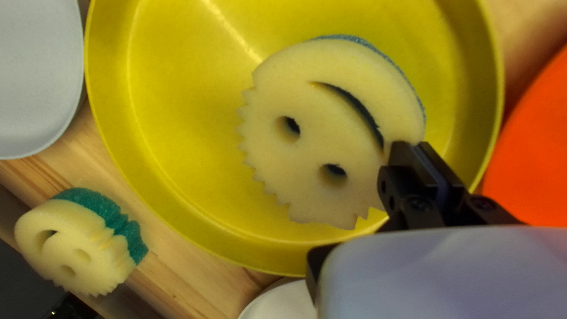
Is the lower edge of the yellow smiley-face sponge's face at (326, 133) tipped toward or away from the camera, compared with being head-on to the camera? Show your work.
Normal (right, down, forward): (-0.37, 0.48, -0.80)
Result: Away.

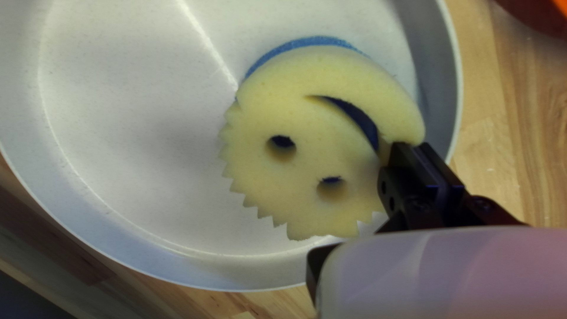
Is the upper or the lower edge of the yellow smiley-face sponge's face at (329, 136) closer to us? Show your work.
Normal (right, down, forward): (-0.17, 0.50, -0.85)
Result: Upper.

